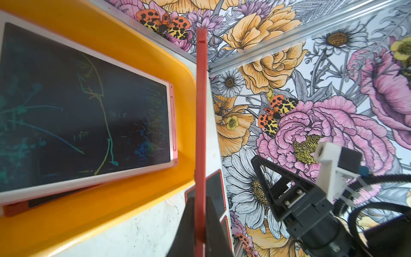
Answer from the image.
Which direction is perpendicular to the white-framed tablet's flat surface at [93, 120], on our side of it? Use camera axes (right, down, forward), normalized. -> [0.84, -0.14, -0.53]
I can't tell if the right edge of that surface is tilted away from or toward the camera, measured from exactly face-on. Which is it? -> away
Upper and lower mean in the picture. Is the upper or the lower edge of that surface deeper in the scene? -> upper
